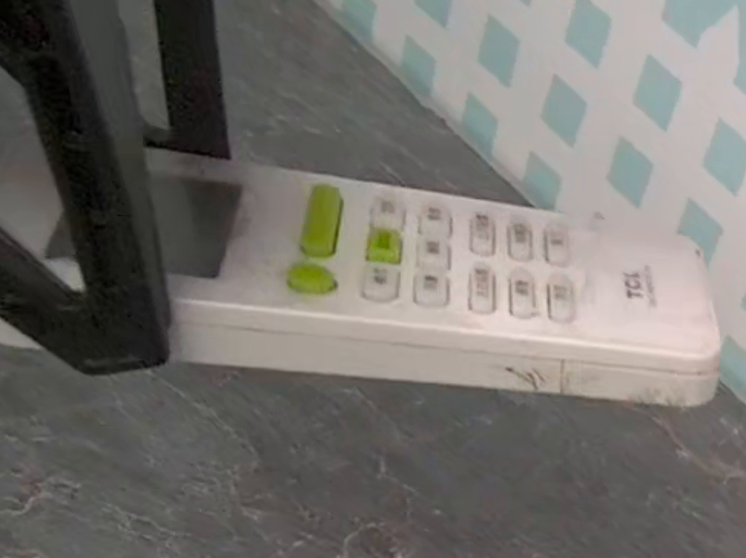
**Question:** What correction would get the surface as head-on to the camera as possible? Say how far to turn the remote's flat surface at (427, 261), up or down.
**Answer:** turn it down by 56 degrees

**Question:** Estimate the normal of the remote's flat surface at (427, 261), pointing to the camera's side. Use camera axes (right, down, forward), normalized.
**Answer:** x=0.00, y=-0.82, z=-0.58

